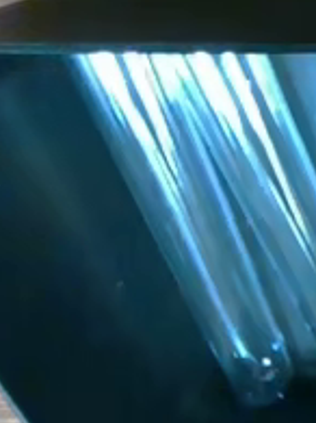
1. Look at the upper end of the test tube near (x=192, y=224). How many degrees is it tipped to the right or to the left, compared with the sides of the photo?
25 degrees left
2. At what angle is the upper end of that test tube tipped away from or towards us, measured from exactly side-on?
34 degrees towards
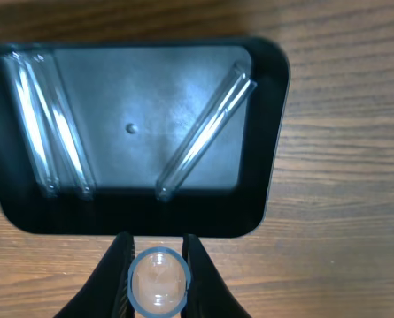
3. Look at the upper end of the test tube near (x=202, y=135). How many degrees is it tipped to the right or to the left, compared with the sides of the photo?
36 degrees right
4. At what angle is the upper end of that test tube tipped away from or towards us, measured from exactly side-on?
17 degrees towards
